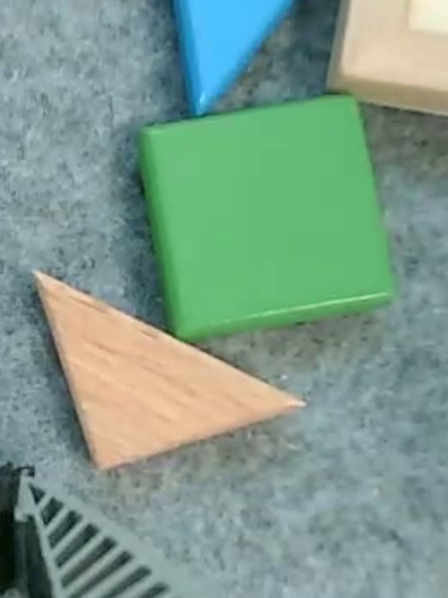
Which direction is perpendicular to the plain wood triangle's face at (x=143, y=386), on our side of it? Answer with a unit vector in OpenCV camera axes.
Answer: (0.16, -0.16, -0.97)
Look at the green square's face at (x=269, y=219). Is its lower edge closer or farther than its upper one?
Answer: closer
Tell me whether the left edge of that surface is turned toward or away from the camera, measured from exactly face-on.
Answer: toward
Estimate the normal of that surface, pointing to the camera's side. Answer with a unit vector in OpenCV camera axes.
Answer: (0.19, -0.18, -0.96)
